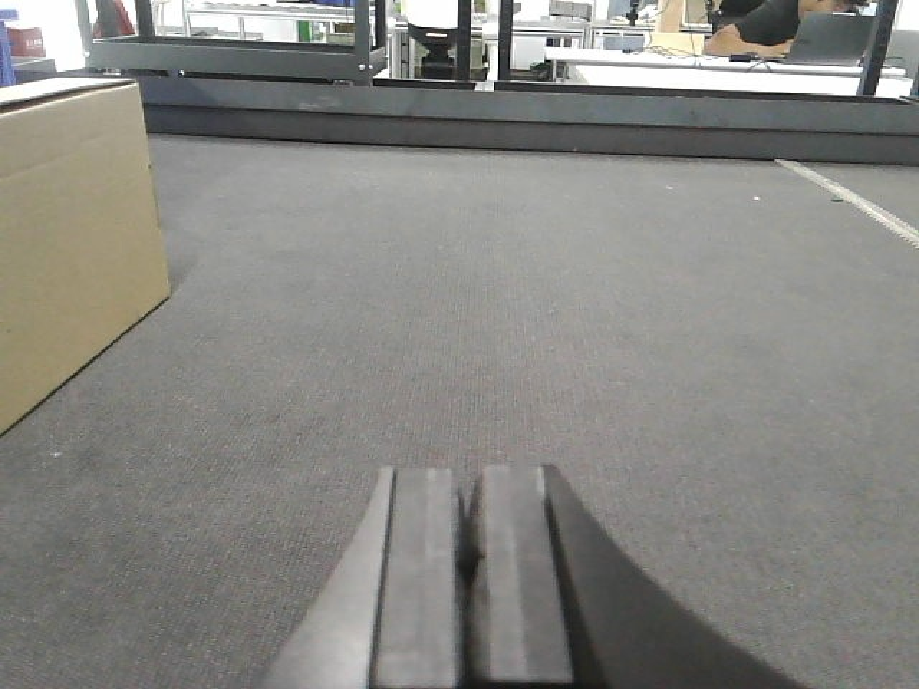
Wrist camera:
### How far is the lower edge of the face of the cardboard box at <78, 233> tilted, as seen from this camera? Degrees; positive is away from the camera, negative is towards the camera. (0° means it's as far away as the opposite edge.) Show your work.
Normal (right, down, forward): x=0.99, y=0.07, z=-0.10
Result: 3

